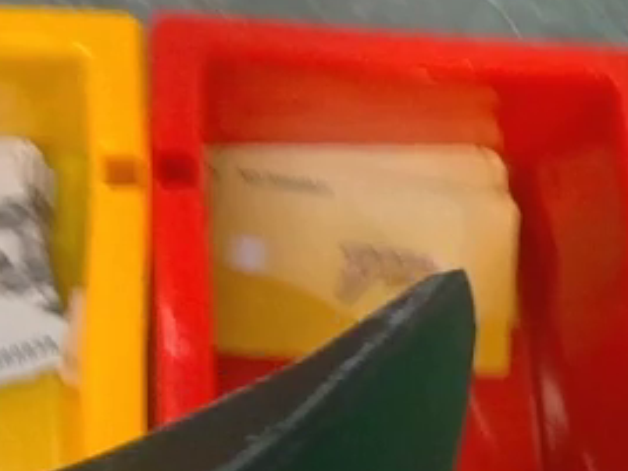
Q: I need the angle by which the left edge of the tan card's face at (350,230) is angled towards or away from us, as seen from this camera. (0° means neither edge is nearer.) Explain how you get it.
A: Normal (right, down, forward): x=0.20, y=-0.17, z=-0.96
Result: 14 deg towards us.
